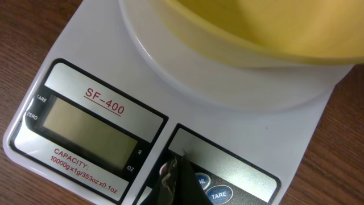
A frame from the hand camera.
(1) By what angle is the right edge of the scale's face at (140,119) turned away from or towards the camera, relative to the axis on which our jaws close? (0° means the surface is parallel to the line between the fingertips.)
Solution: Away from the camera by 2 degrees.
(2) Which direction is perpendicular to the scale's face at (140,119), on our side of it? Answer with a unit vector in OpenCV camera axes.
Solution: x=0.03, y=0.02, z=-1.00
